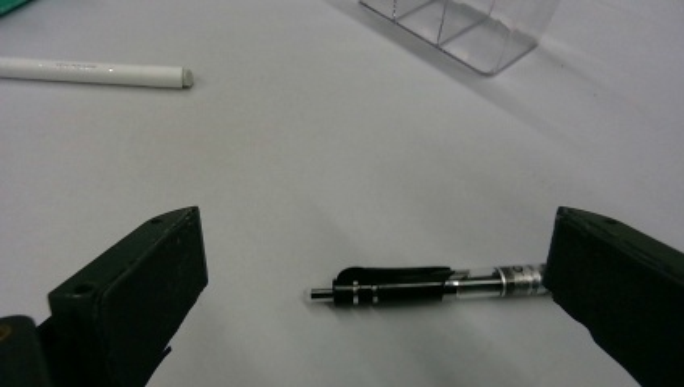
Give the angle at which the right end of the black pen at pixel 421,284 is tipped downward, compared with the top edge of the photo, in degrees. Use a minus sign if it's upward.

-2

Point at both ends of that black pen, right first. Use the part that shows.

547,280 and 310,288

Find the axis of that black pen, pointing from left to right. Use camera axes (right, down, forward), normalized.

(1.00, -0.03, 0.01)

